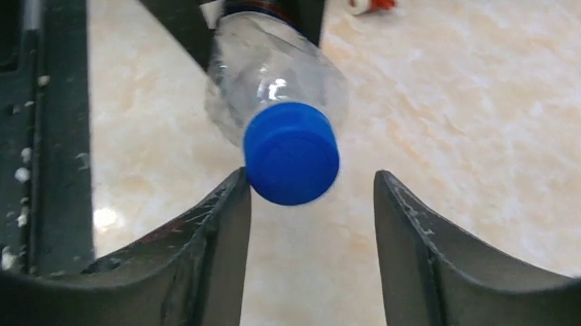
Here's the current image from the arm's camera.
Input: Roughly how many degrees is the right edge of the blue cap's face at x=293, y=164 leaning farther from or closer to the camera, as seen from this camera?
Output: 11° farther from the camera
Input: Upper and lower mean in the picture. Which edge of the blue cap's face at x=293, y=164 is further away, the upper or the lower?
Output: The lower edge
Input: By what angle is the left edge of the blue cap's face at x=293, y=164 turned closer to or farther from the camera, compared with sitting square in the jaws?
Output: 13° closer to the camera
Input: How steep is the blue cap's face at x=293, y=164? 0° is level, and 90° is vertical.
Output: 59°
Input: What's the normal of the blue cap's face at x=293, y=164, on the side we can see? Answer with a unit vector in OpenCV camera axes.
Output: [0.16, 0.47, -0.87]
